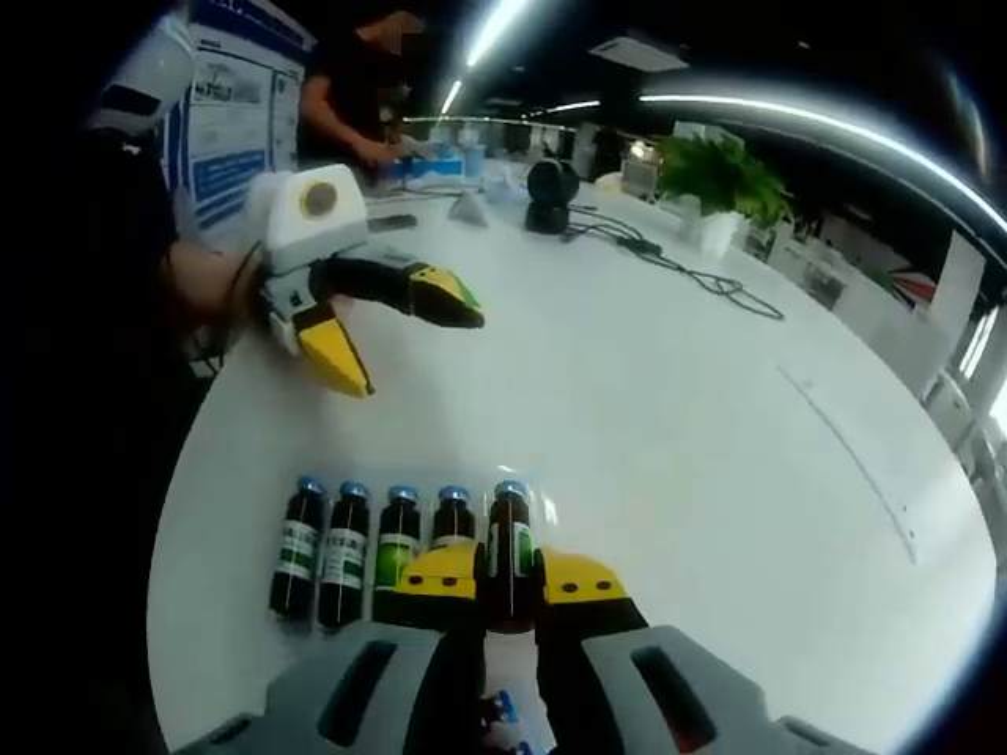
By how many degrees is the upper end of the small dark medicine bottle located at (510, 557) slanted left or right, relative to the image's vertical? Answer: 0°
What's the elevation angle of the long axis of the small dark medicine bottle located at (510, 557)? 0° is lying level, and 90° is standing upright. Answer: 8°
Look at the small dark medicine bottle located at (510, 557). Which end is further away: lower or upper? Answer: upper
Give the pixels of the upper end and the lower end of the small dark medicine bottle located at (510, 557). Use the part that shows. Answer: (511, 482) and (510, 631)
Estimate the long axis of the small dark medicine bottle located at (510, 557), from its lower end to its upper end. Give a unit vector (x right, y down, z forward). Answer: (0.03, -0.54, 0.84)
